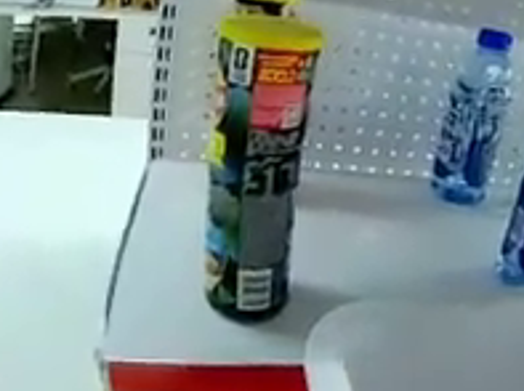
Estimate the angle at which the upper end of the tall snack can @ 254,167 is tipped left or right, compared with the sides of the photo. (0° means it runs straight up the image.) Right by 6°.
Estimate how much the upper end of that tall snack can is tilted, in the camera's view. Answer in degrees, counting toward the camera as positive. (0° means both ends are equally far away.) 27
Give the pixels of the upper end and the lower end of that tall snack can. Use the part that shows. 277,16 and 245,320
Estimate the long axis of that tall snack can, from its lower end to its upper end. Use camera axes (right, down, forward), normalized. [0.09, -0.88, -0.47]
